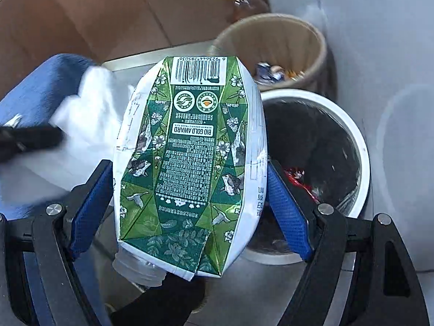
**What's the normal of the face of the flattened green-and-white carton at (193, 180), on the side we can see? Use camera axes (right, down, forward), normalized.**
x=0.03, y=-0.20, z=-0.98

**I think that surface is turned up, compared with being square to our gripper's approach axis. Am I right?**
Yes.

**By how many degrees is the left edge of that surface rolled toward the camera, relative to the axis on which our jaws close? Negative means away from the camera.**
-5

